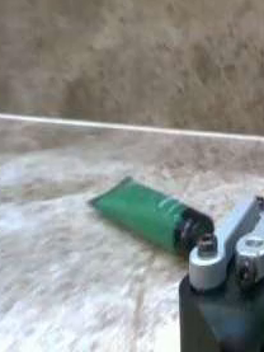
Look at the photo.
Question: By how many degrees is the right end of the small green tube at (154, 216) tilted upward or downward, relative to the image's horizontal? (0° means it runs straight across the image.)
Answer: 24° down

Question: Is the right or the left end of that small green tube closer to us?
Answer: Right

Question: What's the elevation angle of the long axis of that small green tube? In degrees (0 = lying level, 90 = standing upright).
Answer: 25°

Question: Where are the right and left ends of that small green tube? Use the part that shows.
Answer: (210, 241) and (94, 189)

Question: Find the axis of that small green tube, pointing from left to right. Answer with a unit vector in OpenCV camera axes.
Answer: x=0.65, y=0.23, z=-0.73

